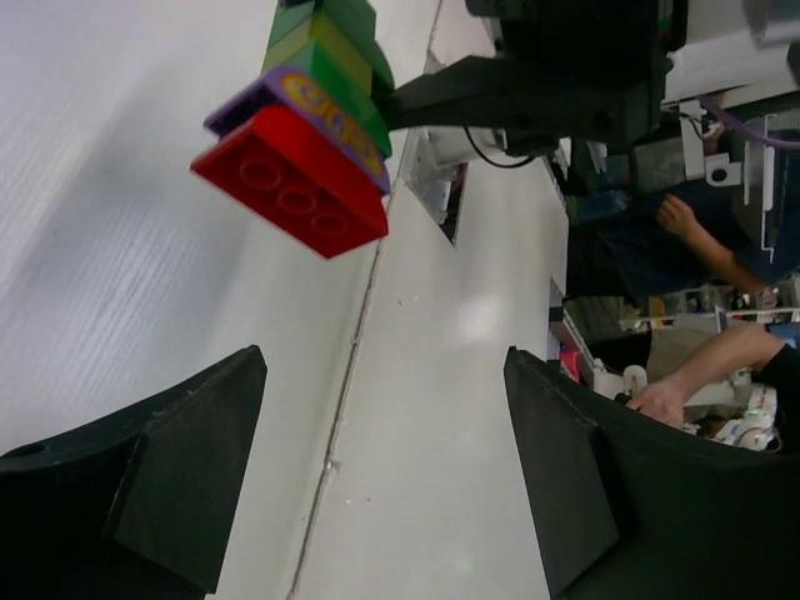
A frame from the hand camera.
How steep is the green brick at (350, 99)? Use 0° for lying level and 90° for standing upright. 6 degrees
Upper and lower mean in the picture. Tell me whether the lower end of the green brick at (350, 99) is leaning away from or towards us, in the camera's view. away from us
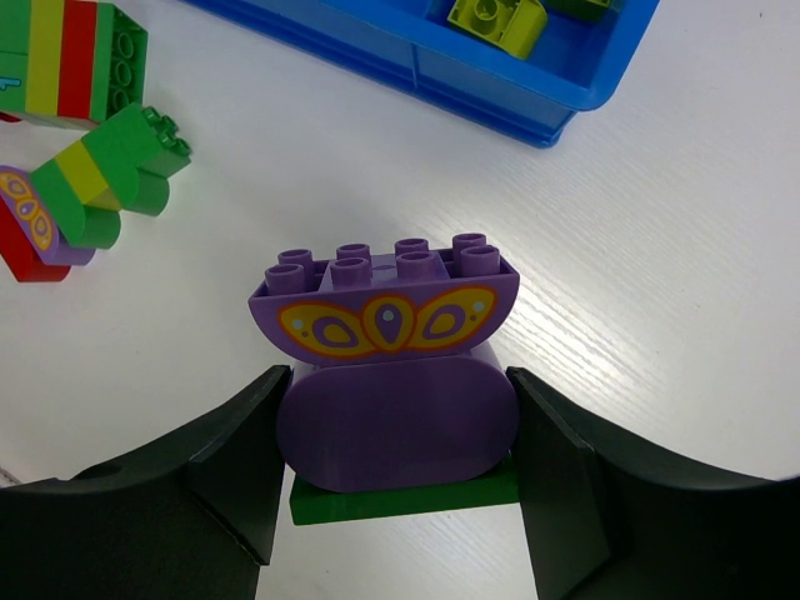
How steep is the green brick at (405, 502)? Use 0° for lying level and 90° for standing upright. 4 degrees
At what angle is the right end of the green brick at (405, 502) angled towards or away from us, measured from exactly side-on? towards us by 3 degrees
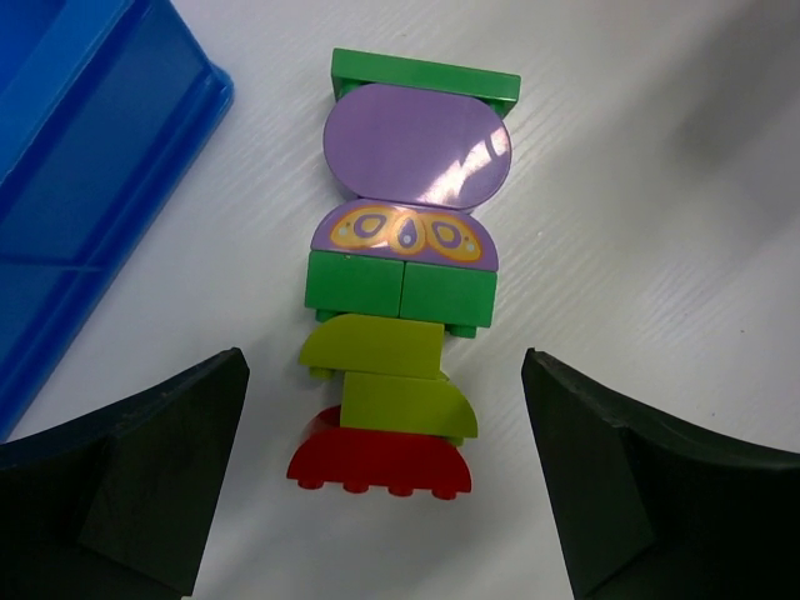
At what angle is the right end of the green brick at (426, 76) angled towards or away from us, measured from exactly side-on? away from us by 3 degrees
